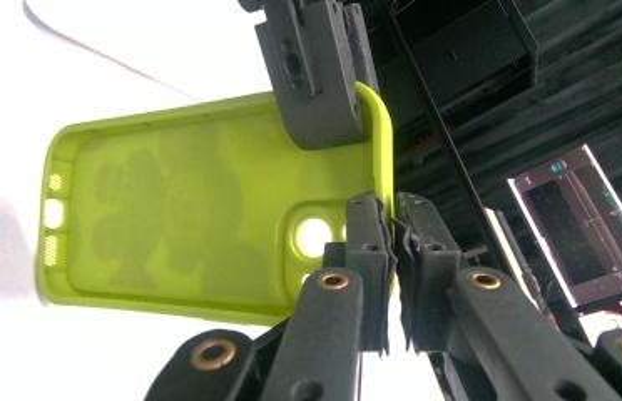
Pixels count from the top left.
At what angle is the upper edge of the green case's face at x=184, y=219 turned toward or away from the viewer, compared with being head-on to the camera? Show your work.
Normal (right, down, forward): x=-0.40, y=-0.08, z=-0.91
Result: 3 degrees away

